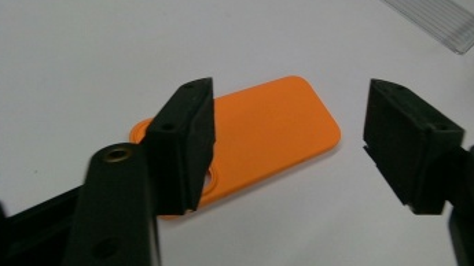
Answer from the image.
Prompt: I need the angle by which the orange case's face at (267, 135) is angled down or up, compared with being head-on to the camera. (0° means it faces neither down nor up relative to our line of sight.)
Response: up by 29 degrees

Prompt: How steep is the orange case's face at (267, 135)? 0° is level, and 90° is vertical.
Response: 0 degrees

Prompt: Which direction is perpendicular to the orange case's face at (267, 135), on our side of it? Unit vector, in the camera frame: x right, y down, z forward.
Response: x=0.07, y=-0.48, z=-0.87

